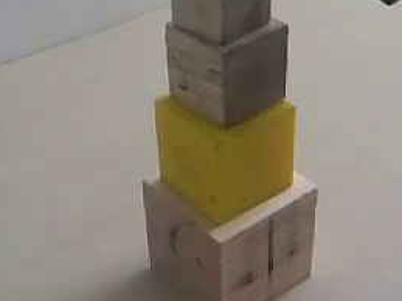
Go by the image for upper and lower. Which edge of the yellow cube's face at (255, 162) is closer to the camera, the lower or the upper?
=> The upper edge.
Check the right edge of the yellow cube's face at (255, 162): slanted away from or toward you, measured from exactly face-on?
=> Away from me.
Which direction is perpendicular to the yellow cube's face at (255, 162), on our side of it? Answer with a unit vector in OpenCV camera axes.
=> (0.59, 0.45, -0.68)
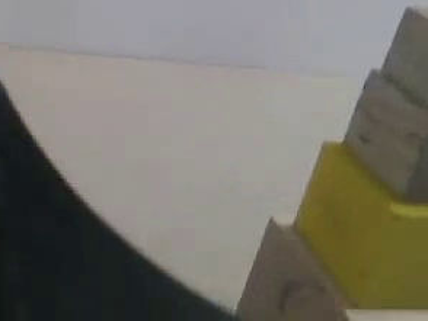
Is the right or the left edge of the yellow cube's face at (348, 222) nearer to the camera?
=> The right edge.
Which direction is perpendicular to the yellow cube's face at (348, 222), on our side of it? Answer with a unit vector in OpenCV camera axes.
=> (-0.87, -0.02, -0.49)
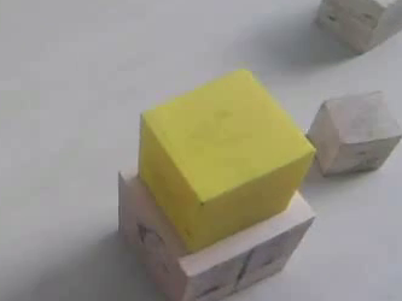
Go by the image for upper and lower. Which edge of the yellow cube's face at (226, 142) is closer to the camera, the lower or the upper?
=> The lower edge.
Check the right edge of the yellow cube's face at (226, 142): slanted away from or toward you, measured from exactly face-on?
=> Away from me.
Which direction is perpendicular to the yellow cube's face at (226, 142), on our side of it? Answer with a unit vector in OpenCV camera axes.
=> (0.10, -0.55, -0.83)
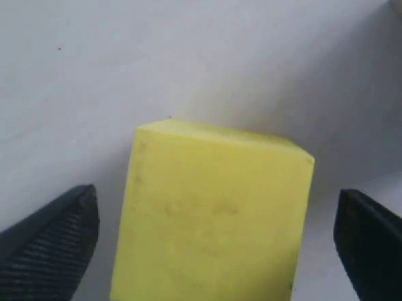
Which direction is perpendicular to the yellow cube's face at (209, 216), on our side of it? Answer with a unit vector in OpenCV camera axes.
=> (-0.09, 0.12, -0.99)
